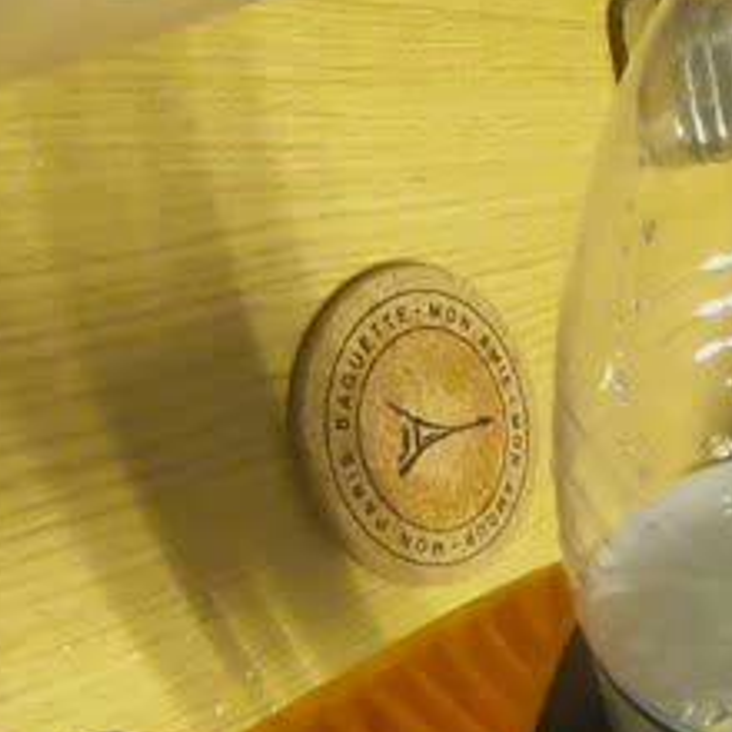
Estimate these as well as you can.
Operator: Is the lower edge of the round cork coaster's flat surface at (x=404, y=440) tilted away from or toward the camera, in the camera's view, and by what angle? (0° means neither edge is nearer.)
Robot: 6° toward the camera
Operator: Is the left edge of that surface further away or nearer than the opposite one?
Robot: nearer
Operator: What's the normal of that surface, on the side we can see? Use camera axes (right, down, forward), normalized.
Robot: x=0.68, y=-0.11, z=-0.72
